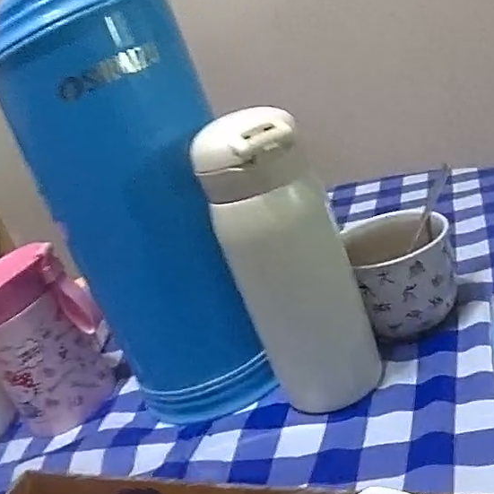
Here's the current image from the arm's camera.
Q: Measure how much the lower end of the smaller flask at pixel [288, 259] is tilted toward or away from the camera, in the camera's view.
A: away by 23 degrees
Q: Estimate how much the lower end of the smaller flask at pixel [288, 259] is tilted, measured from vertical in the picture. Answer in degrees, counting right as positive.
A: 21
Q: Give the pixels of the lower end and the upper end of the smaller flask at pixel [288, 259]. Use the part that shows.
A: [344, 407] and [232, 112]
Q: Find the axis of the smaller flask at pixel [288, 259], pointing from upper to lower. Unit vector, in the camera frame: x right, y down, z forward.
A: x=0.36, y=0.87, z=0.33
